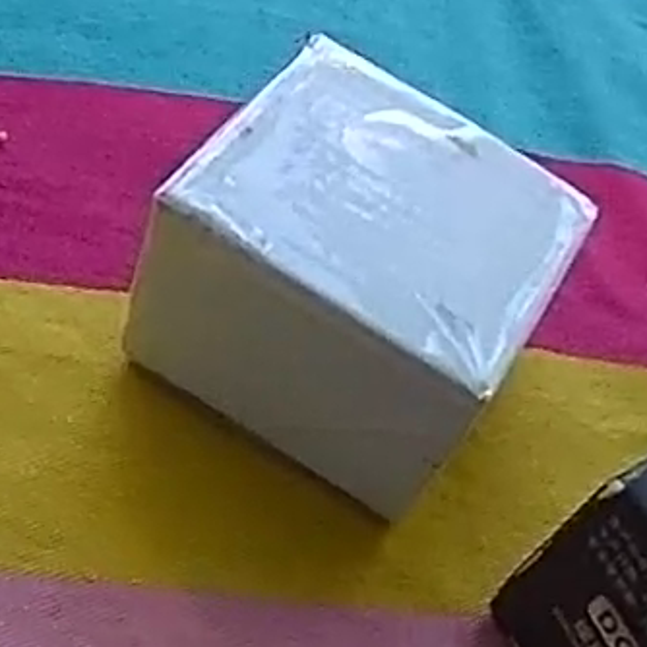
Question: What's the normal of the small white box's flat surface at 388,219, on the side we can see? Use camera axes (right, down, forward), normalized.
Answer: x=0.26, y=-0.55, z=-0.80

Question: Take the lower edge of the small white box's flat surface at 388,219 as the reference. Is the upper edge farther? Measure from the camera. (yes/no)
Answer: Yes

